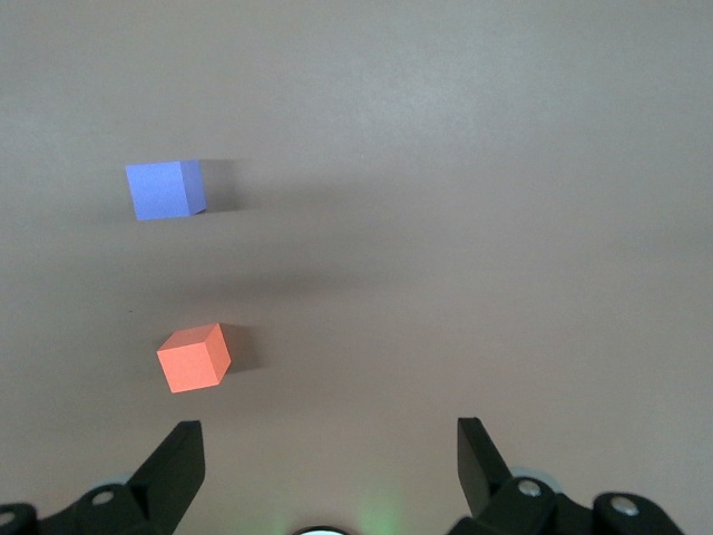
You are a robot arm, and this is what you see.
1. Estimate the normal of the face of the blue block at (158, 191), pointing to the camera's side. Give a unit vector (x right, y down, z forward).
(0.00, 0.29, -0.96)
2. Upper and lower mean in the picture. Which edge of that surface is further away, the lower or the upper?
The lower edge.
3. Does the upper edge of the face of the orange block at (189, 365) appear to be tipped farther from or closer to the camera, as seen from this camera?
Closer to the camera.
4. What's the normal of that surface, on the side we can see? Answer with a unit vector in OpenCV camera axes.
(0.02, 0.26, -0.97)
